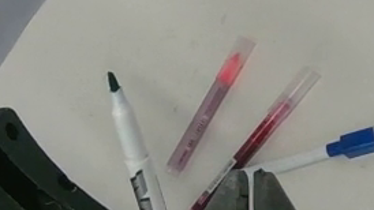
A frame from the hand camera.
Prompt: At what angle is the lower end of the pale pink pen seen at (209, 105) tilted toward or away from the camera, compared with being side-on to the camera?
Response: 7 degrees toward

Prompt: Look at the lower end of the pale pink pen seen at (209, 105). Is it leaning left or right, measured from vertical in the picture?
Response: left

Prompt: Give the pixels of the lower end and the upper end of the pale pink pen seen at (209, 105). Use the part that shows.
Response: (171, 173) and (248, 38)

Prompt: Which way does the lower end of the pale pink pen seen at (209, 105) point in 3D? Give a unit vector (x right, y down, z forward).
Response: x=-0.50, y=0.86, z=-0.10

